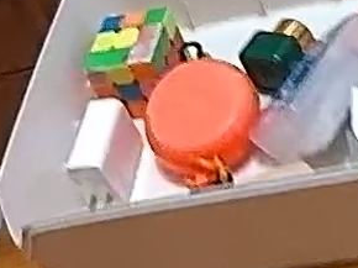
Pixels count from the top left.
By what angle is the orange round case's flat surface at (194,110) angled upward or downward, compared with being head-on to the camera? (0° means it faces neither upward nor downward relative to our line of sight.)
up by 32°
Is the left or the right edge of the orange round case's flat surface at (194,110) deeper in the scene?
left
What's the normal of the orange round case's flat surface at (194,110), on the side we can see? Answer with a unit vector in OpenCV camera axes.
(-0.34, -0.48, -0.81)
